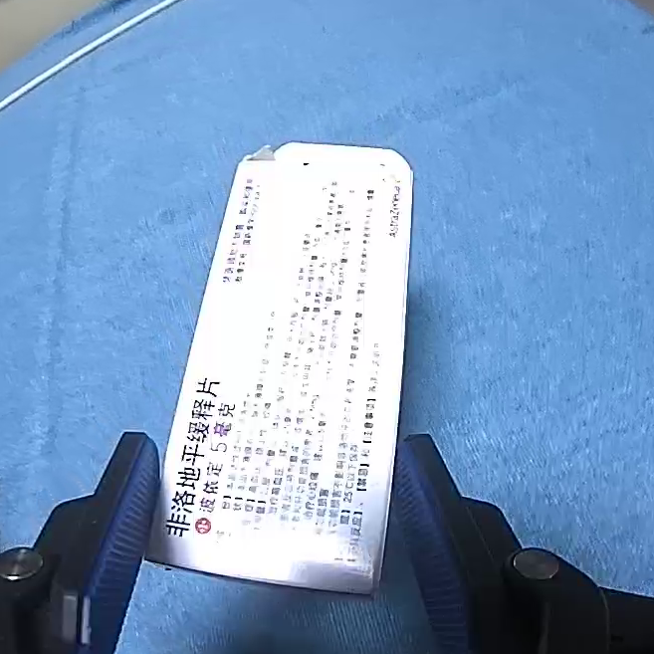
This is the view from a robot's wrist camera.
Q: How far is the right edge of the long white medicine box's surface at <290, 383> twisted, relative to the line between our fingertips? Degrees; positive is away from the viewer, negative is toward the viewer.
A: -7
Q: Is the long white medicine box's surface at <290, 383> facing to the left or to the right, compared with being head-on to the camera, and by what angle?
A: To the left by 5°.
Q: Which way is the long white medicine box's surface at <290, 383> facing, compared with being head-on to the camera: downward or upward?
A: Upward.
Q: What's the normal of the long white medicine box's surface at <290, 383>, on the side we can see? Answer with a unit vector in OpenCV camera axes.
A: x=-0.03, y=-0.46, z=-0.89
